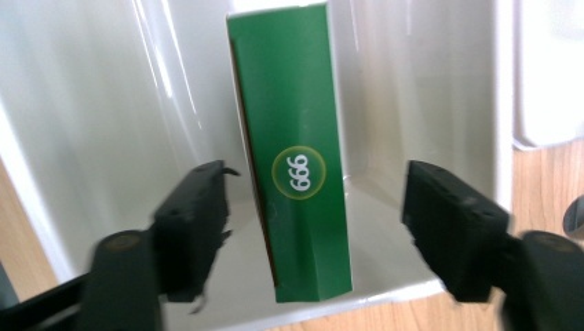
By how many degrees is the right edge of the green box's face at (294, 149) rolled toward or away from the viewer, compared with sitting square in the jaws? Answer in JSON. {"direction": "away", "degrees": 2}
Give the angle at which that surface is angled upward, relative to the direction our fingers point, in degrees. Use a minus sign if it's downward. -3
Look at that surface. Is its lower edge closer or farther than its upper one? Farther
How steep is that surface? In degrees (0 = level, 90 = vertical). 5 degrees
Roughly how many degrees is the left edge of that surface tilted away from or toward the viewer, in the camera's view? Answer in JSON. {"direction": "toward", "degrees": 3}
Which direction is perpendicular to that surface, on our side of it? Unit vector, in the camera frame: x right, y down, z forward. (0.04, 0.35, -0.94)
